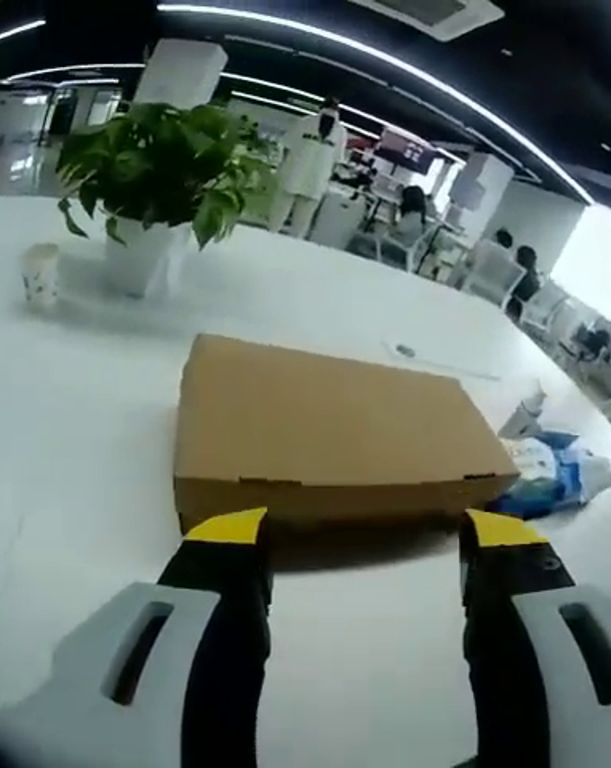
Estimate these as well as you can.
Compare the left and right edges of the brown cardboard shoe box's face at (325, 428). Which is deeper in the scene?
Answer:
Right
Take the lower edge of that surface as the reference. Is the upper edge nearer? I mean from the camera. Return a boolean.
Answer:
False
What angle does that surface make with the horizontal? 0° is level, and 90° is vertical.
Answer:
1 deg
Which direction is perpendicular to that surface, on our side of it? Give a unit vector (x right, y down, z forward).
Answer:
[0.27, -0.75, -0.61]
